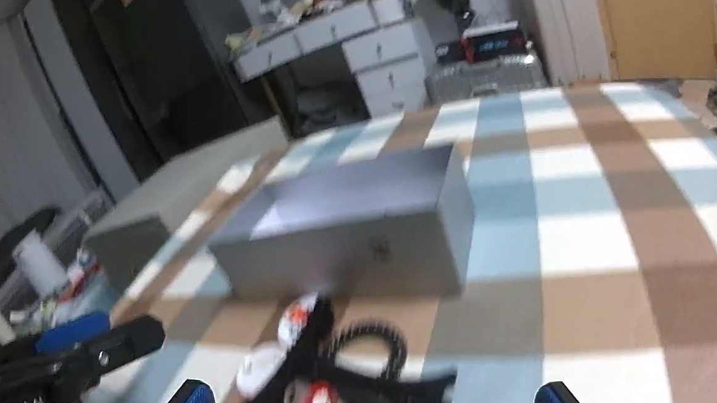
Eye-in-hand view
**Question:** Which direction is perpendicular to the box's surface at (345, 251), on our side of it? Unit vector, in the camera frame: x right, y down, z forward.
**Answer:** (-0.32, 0.50, -0.80)

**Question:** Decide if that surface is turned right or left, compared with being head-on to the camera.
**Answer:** left

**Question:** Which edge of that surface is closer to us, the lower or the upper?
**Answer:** the upper edge

